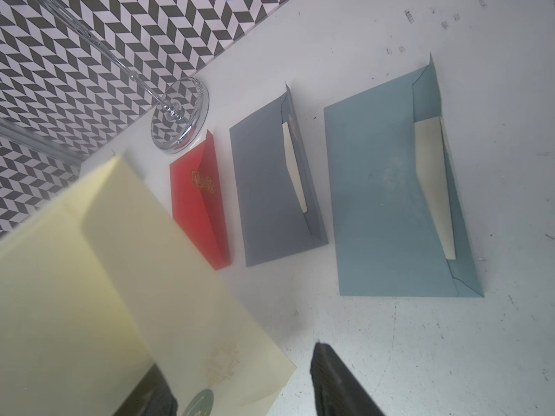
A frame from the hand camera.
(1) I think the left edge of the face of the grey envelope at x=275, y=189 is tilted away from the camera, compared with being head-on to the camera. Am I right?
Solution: Yes
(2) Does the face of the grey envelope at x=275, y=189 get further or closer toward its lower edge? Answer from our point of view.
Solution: Closer
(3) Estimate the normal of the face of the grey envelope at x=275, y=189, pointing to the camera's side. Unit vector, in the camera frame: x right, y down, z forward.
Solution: (-0.43, -0.29, -0.86)
